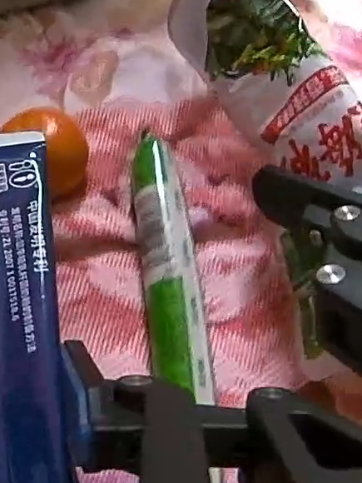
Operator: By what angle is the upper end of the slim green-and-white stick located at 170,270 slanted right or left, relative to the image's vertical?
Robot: 9 degrees left.
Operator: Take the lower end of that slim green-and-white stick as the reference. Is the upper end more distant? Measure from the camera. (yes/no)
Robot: Yes.
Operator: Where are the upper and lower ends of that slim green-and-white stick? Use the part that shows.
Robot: 144,132 and 189,408
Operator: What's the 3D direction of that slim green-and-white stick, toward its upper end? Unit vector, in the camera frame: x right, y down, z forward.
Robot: (-0.16, -0.86, 0.49)
